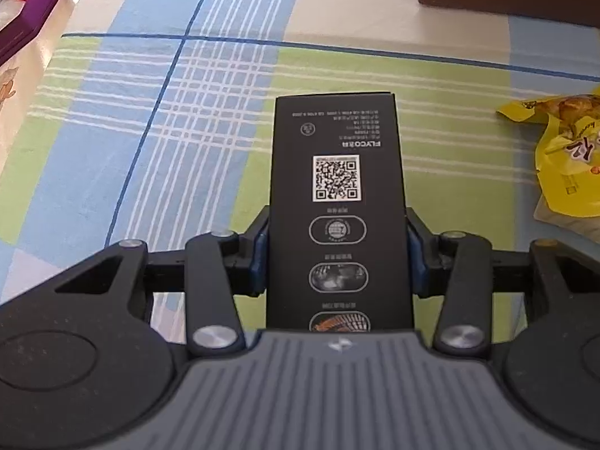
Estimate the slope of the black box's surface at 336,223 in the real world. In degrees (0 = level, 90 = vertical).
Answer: 2 deg
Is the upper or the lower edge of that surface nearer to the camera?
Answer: the lower edge
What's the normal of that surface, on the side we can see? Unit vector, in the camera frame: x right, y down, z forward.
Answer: x=-0.14, y=-0.24, z=-0.96
